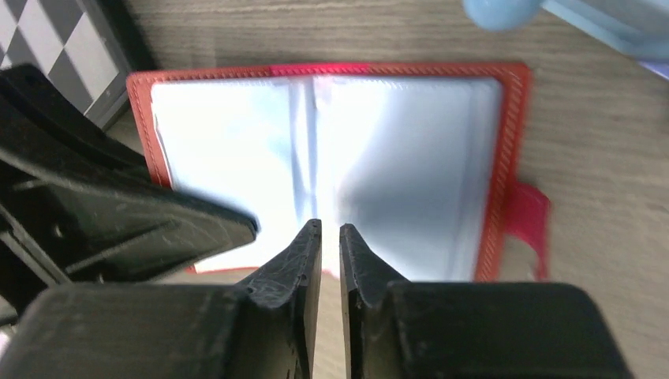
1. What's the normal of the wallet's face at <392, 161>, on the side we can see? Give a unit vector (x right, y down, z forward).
[-0.43, 0.35, -0.83]
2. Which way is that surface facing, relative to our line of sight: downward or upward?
Down.
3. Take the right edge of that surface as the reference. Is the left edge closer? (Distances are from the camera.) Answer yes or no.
No.
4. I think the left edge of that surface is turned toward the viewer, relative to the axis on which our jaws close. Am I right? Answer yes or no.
No.
